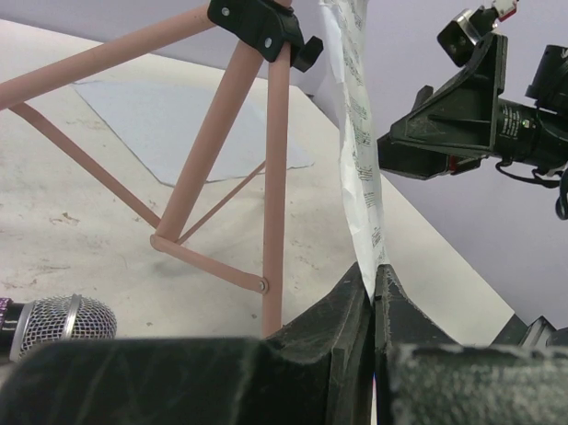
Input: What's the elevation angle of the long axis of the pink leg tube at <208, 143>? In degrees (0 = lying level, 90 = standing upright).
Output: 90°
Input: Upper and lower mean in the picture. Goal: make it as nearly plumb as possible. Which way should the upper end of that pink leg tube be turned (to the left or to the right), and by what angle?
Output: 0°
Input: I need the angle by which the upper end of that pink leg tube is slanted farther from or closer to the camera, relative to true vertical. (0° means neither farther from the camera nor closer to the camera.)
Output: 0°
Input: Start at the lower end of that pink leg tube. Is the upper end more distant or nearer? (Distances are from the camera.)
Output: nearer
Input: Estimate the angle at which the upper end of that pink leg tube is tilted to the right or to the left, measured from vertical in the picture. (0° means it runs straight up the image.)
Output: right by 24°
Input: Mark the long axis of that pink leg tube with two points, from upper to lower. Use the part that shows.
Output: <252, 47> and <165, 239>
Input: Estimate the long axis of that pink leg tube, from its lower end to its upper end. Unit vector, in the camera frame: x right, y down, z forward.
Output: [0.43, -0.71, -0.56]
